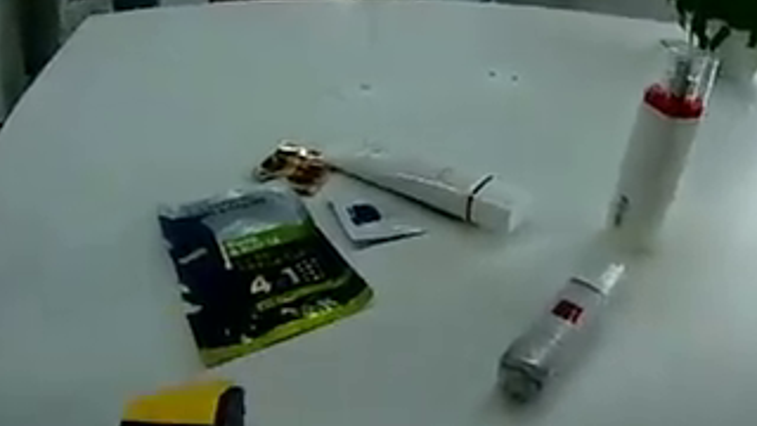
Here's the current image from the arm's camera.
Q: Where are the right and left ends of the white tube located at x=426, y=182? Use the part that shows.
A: x=525, y=214 and x=327, y=149
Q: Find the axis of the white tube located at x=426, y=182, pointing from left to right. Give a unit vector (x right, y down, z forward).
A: [0.78, 0.29, -0.56]
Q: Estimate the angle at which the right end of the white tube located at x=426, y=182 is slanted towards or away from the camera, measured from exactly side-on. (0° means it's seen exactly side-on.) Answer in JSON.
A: {"direction": "towards", "degrees": 31}
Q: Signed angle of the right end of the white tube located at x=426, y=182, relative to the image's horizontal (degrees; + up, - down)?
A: -18
